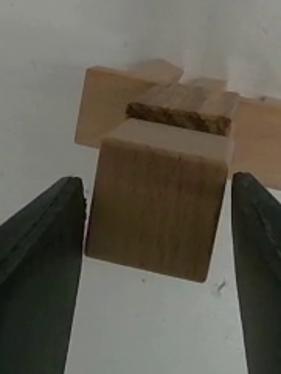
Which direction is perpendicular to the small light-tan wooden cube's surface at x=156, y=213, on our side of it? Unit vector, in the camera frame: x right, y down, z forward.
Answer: [-0.16, 0.31, -0.94]
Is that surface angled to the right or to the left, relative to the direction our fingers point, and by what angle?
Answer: to the left by 7 deg
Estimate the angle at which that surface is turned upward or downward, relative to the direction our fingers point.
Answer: upward by 39 deg
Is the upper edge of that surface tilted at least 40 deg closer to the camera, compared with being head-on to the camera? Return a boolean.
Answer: false
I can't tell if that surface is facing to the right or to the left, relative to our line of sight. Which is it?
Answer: to the left
